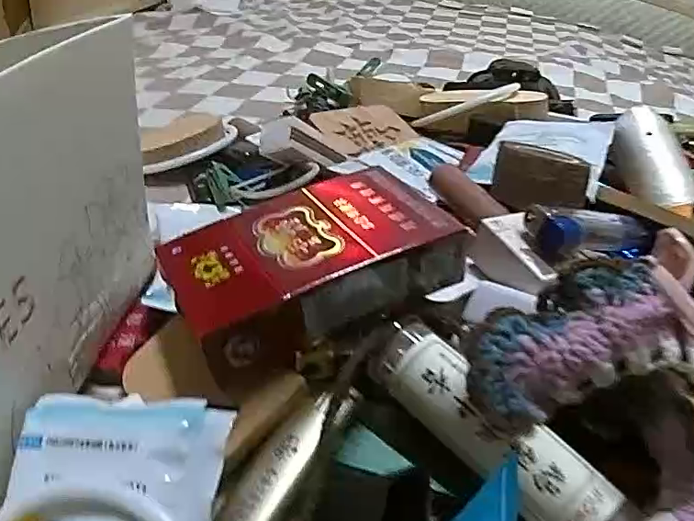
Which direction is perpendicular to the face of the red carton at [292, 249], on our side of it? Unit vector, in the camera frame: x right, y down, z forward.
[-0.07, -0.80, -0.59]
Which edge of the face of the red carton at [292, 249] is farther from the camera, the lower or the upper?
the upper edge
